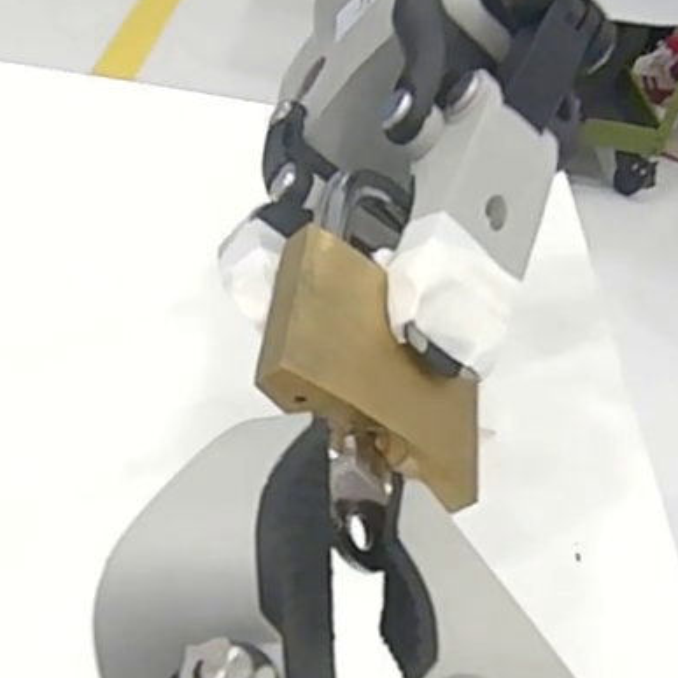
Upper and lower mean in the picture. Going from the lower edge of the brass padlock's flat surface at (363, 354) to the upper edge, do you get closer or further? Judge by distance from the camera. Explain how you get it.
Normal (right, down, forward): [0.53, -0.44, -0.72]
Result: Further
